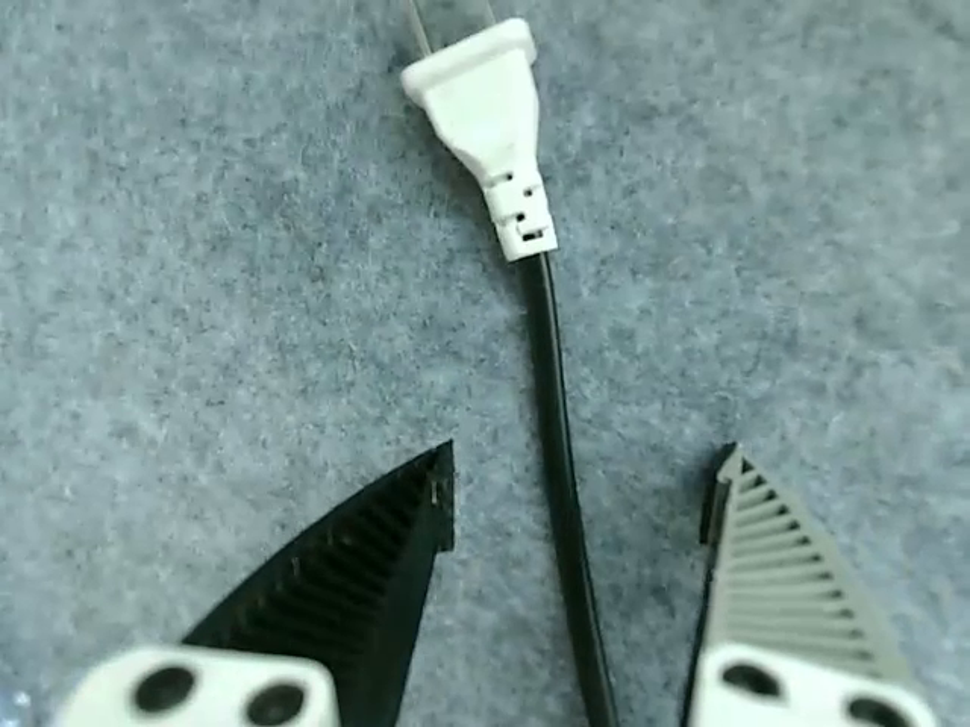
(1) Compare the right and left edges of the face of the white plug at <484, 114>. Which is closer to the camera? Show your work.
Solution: Normal (right, down, forward): (-0.20, 0.10, -0.98)
Result: right
